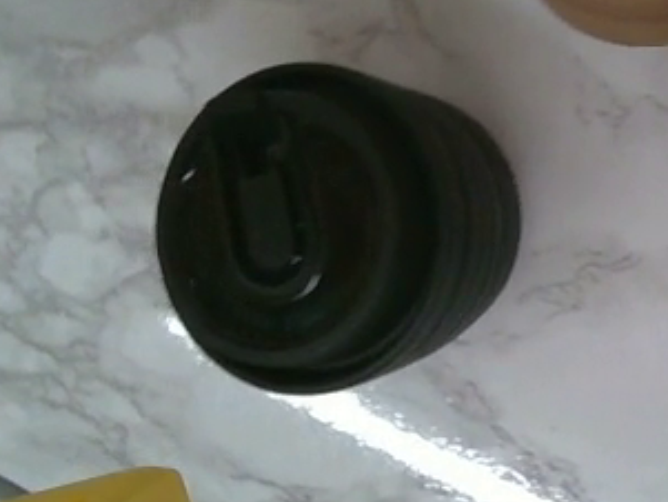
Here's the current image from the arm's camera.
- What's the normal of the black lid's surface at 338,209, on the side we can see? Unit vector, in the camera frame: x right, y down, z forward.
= [-0.49, 0.15, -0.86]
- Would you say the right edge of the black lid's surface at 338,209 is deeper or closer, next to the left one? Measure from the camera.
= closer
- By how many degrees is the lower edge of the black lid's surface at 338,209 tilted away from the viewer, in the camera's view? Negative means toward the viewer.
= 7
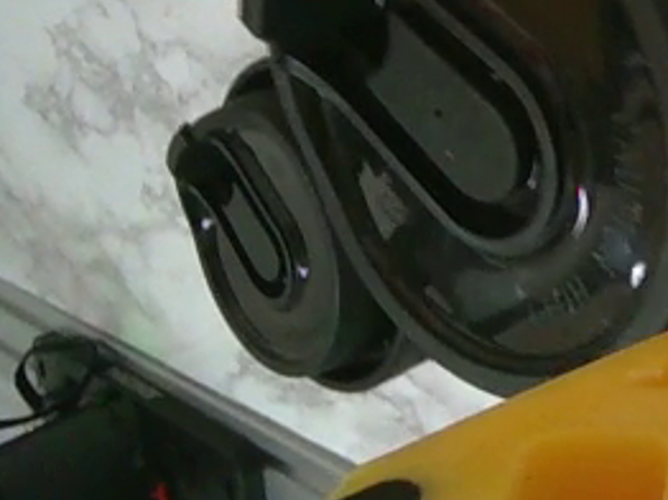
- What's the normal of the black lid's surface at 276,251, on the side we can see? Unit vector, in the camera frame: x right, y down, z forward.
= [-0.82, 0.33, -0.47]
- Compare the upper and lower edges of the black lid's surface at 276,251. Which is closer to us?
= the upper edge
